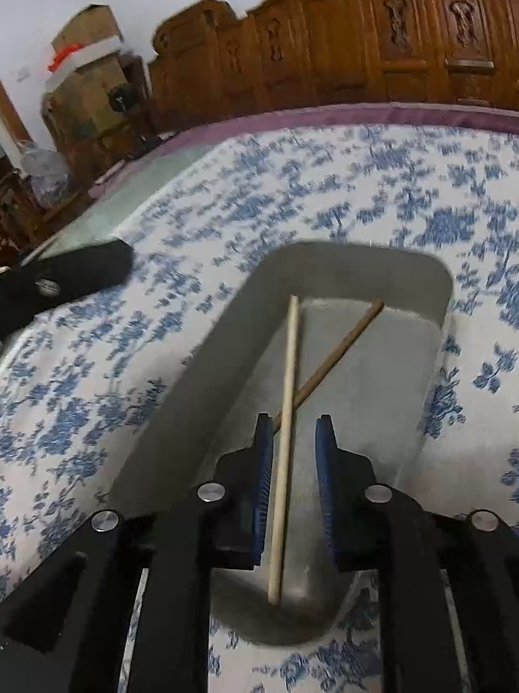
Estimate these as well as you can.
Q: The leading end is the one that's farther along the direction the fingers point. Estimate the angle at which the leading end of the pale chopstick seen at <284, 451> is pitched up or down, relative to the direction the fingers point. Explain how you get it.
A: Ends: upper <295, 295>; lower <274, 605>
Axis, lower to upper (right, down, forward): (0.11, -0.83, 0.55)
Fingers: (0.09, -0.27, 0.96)
Result: up by 40°
